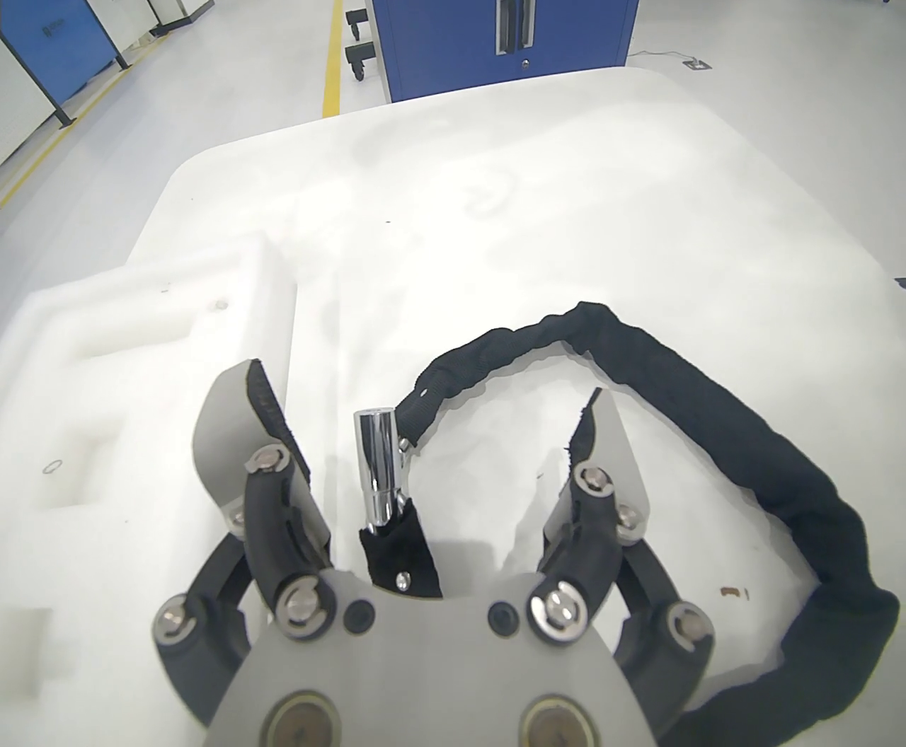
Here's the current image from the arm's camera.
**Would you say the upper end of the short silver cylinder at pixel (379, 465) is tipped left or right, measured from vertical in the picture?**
Left

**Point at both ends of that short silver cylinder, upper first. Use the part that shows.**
(370, 409) and (387, 526)

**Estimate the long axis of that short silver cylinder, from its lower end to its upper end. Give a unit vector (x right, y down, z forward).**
[-0.13, -0.99, -0.05]

